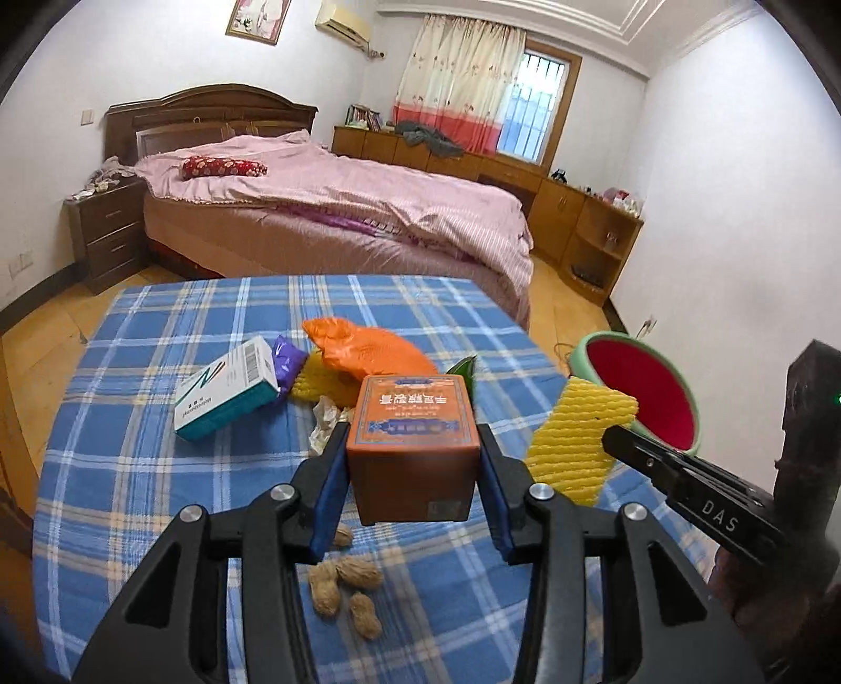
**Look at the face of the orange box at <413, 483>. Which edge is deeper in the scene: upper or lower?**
the lower edge

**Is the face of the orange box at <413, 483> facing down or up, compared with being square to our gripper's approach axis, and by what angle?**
down by 7 degrees

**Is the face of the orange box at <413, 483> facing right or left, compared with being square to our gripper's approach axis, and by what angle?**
0 degrees

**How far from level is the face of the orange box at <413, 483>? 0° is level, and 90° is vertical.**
76 degrees

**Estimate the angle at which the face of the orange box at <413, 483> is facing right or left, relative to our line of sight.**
0 degrees

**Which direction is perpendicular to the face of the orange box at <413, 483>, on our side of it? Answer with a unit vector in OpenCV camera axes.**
x=0.02, y=0.36, z=-0.93

